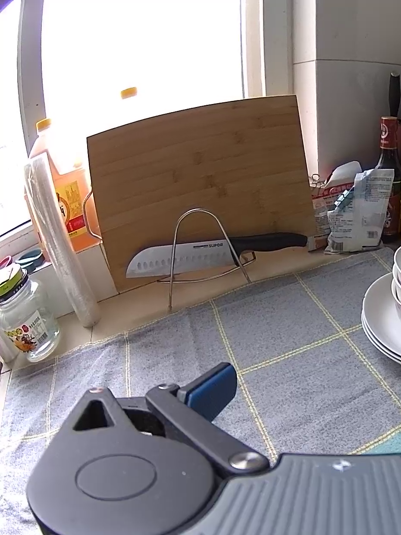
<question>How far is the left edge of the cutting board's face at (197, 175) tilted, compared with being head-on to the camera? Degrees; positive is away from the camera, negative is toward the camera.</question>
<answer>-3</answer>
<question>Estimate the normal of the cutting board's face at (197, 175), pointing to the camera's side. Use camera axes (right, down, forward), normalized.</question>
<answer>x=0.07, y=0.17, z=-0.98</answer>
